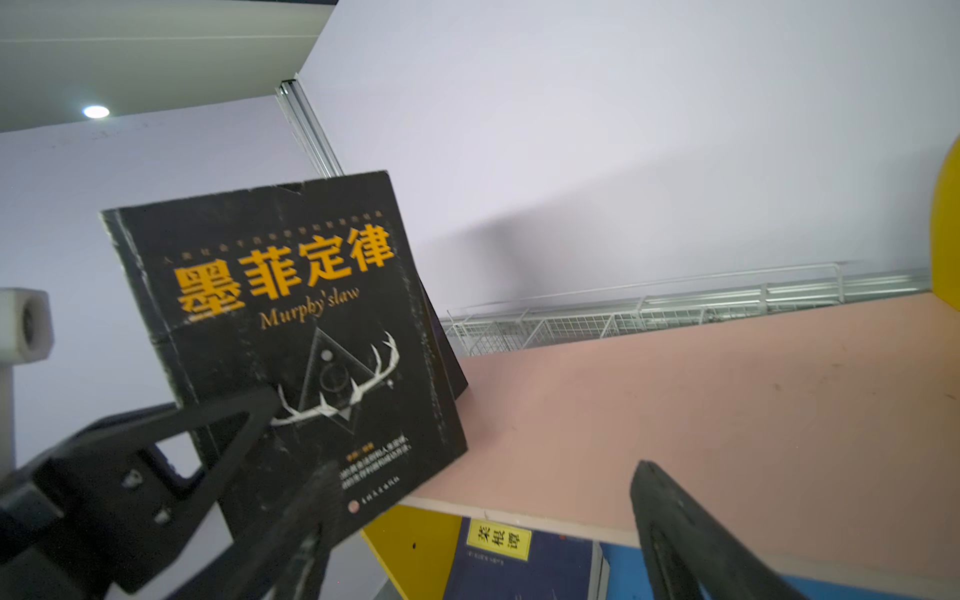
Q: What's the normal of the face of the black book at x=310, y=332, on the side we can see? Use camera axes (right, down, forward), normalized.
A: [0.53, -0.03, -0.84]
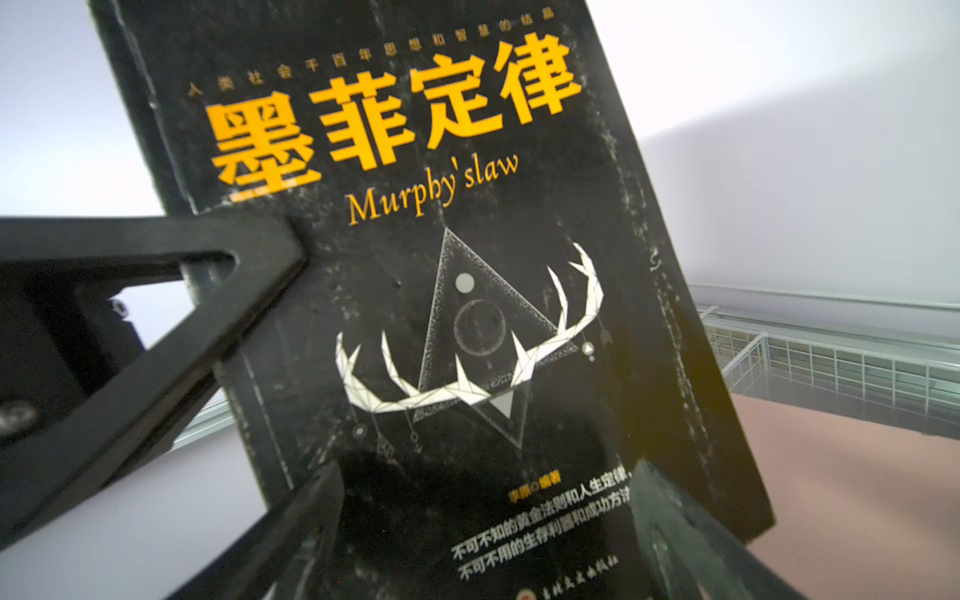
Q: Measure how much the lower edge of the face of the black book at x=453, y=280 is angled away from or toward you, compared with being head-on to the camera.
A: 6 degrees toward.
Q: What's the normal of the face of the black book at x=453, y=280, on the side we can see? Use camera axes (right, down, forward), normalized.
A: [0.17, -0.04, -0.98]
